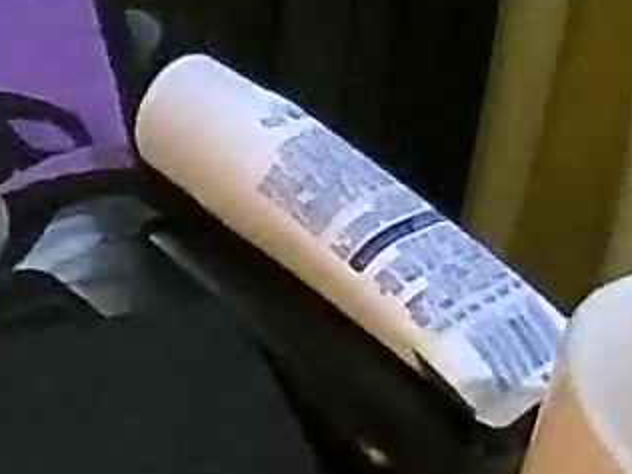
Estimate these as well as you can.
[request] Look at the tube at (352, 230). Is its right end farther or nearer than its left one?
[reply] Nearer.
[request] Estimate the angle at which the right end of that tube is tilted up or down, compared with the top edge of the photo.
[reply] 37 degrees down.
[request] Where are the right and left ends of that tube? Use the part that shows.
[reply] (547, 387) and (146, 87)
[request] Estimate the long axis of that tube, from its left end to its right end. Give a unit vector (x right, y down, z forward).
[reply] x=0.75, y=0.52, z=-0.40
